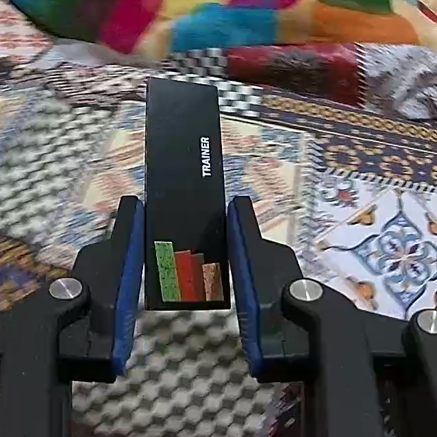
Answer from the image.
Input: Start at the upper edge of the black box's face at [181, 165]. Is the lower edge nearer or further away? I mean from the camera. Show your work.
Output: Normal (right, down, forward): [0.11, -0.33, -0.94]
Result: nearer
